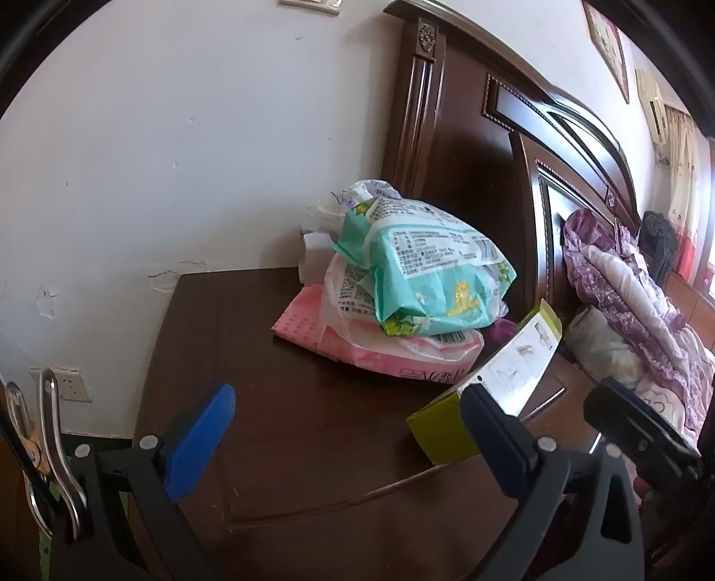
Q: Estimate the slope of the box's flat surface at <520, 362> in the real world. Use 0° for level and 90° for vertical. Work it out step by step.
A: Normal (right, down, forward): x=0.39, y=-0.63, z=-0.67
Up: x=0.15, y=-0.89, z=-0.43
Result: 25 degrees.
